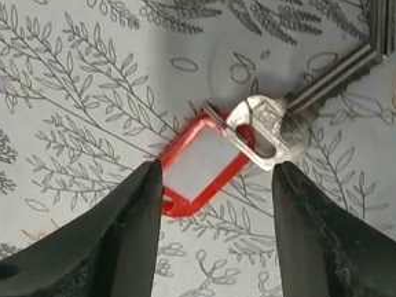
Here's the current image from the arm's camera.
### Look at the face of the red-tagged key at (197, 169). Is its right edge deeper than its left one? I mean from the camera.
No

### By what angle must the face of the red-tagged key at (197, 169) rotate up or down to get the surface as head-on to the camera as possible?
Turn it 35 degrees up

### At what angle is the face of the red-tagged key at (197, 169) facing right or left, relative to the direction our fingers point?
12 degrees left

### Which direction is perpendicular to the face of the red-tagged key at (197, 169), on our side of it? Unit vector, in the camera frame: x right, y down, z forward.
[-0.23, 0.53, -0.82]

